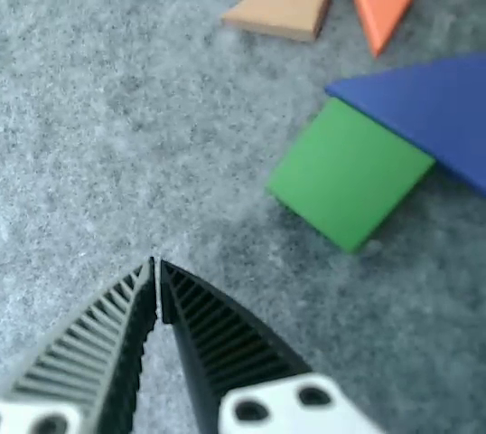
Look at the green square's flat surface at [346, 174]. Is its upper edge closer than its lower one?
no
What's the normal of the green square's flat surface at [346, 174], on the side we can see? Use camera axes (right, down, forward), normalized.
x=-0.25, y=-0.08, z=-0.96
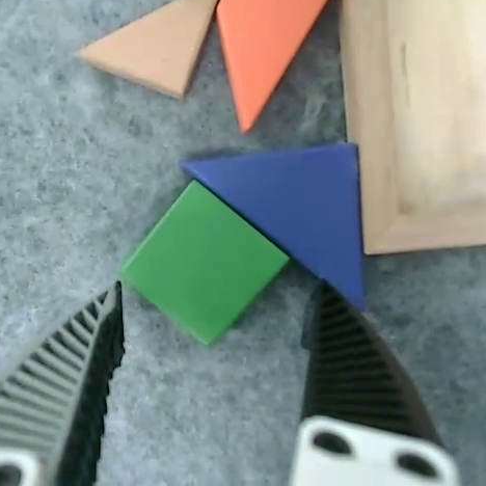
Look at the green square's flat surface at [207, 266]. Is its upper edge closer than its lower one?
yes
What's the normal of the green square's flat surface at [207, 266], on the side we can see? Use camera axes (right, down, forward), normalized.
x=0.05, y=0.10, z=-0.99
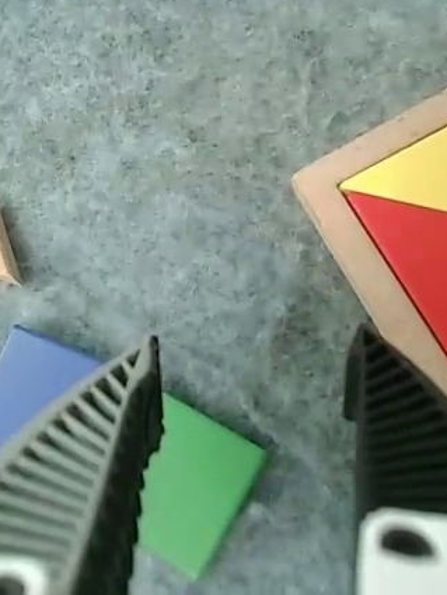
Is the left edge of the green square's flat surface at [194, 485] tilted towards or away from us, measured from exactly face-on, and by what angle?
15 degrees away
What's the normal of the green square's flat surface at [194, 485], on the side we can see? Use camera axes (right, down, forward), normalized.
x=-0.22, y=-0.18, z=-0.96
